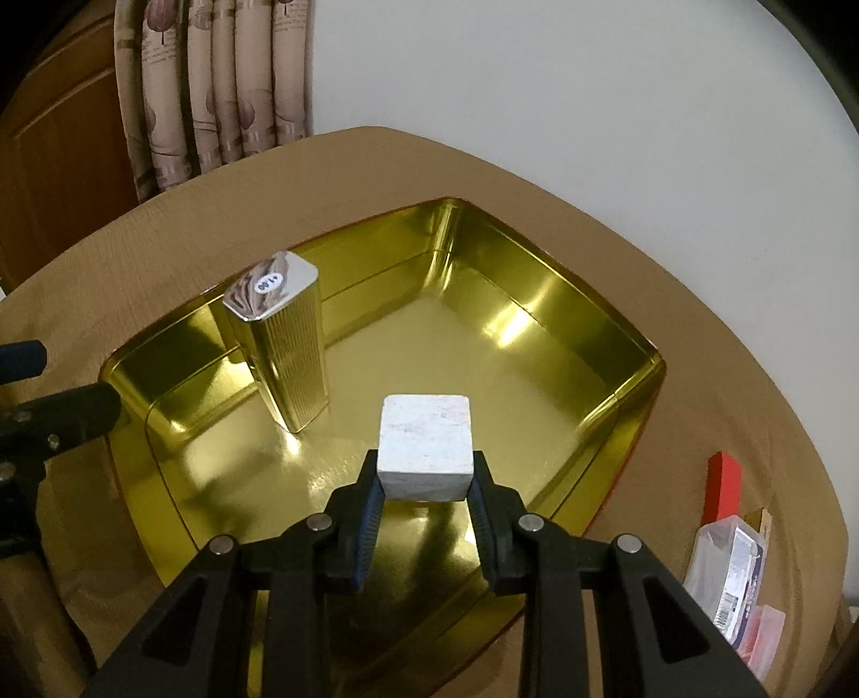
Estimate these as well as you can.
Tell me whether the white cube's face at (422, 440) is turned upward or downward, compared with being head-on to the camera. Up
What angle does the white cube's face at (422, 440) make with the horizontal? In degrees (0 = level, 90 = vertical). 7°
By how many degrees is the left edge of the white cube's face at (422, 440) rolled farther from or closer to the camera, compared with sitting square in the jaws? Farther by 1°
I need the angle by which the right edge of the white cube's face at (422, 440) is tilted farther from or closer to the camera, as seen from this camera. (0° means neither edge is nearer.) Closer by 2°
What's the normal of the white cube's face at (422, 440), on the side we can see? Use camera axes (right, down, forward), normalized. [-0.01, -0.66, -0.75]
